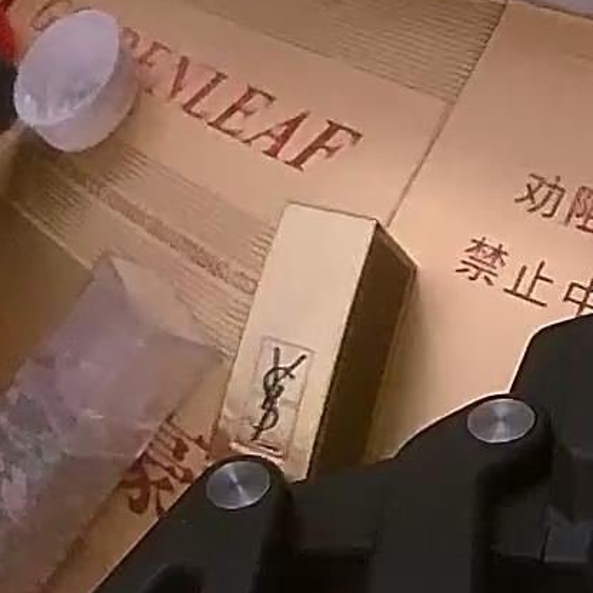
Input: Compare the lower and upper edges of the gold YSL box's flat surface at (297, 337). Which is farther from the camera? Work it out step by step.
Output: Normal (right, down, forward): [-0.44, -0.34, -0.83]
Result: upper
